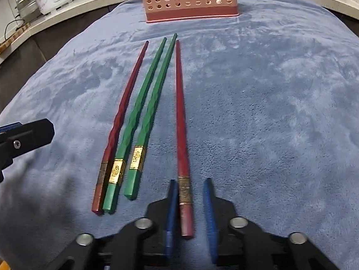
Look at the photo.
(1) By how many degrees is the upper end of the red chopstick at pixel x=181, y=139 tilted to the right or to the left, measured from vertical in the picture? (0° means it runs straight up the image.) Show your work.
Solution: Ends: upper x=177, y=40; lower x=187, y=239
Result: left by 3 degrees
